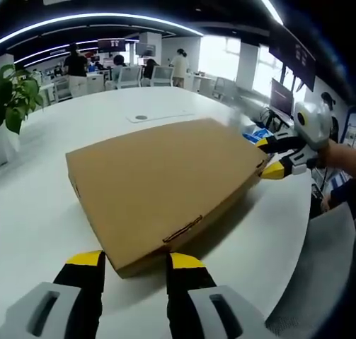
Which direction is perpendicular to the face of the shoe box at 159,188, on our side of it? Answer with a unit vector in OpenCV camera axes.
[0.18, -0.74, -0.65]
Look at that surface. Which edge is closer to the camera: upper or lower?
lower
